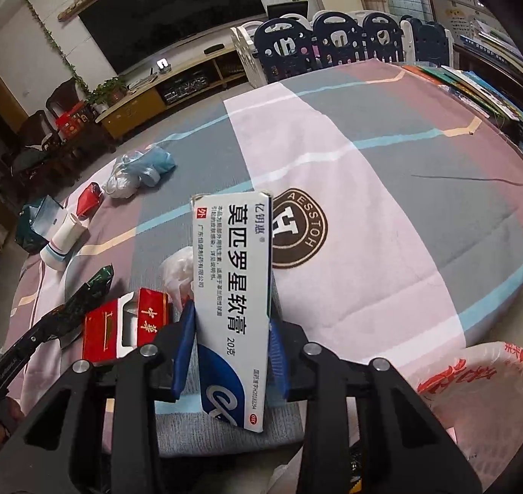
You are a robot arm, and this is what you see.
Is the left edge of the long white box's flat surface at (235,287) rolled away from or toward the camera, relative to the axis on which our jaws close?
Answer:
away
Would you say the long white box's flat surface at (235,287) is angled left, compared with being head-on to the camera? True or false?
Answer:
true
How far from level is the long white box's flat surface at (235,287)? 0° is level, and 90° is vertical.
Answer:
35°
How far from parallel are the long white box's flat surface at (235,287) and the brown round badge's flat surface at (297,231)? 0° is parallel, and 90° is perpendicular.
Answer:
34°
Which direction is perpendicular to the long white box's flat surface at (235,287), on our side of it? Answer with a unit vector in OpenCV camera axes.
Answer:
(-0.37, 0.06, -0.93)
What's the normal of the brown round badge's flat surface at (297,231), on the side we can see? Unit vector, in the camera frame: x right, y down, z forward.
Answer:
(-0.21, -0.51, -0.84)
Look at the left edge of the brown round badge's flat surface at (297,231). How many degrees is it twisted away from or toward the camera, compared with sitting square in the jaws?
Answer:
away by 19°
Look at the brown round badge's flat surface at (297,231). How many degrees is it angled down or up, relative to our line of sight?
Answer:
up by 34°
